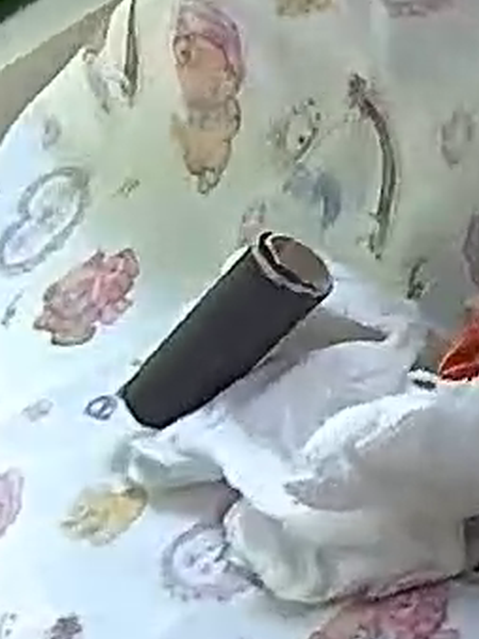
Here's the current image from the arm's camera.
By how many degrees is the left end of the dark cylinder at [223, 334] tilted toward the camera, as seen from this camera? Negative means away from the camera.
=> -38
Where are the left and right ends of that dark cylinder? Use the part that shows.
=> [135, 421] and [314, 249]
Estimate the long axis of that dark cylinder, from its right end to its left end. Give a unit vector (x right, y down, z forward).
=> (-0.58, 0.55, 0.60)
